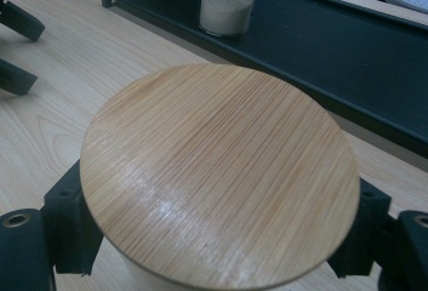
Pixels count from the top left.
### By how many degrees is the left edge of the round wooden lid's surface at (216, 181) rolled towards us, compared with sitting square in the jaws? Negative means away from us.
0

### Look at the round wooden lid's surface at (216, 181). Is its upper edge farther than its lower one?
Yep

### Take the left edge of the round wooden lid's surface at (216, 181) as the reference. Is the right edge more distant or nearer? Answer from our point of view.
More distant

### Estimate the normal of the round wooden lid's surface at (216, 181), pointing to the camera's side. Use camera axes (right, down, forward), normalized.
[0.12, -0.62, -0.78]

